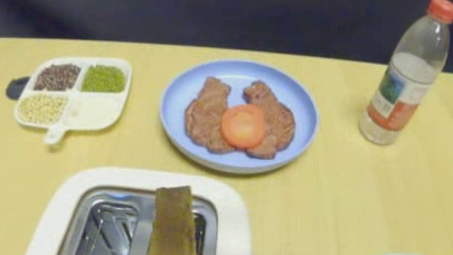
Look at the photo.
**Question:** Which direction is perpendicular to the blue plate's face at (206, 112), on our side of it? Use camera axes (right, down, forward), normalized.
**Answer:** x=0.10, y=-0.65, z=-0.76

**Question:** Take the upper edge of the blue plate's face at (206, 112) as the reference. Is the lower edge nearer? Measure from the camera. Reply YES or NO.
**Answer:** YES

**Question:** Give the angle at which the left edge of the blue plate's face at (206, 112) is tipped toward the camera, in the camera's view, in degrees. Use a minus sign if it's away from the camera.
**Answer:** 5

